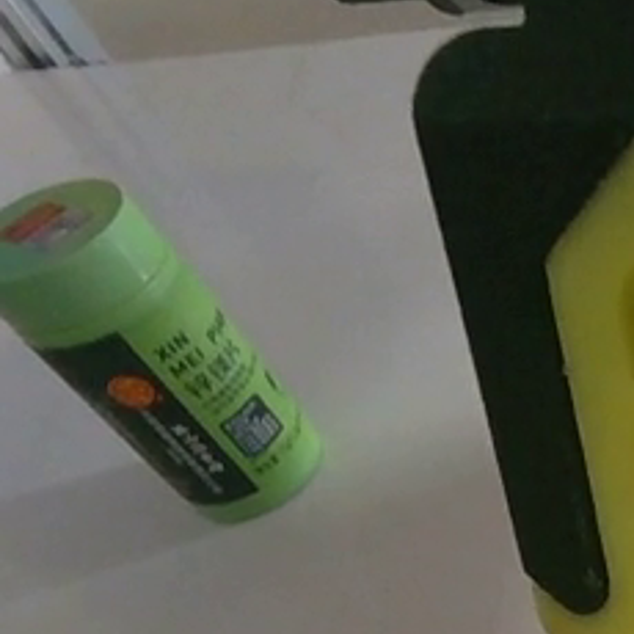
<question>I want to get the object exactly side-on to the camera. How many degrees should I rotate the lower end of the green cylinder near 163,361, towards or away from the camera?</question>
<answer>turn it towards the camera by 28°</answer>
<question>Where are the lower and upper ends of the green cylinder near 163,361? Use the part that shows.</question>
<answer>284,501 and 20,199</answer>
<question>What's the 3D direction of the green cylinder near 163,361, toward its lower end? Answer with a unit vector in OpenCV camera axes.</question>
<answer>x=0.45, y=0.75, z=0.49</answer>
